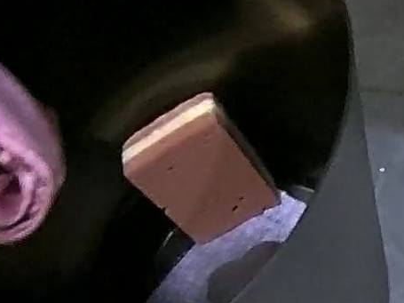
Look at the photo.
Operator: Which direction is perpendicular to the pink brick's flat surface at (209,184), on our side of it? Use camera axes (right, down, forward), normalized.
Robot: x=0.20, y=0.65, z=-0.73
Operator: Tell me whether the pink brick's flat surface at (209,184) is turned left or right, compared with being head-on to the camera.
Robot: Right.
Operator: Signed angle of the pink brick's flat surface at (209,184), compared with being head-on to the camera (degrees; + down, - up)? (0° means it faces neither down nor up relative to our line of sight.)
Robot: 44
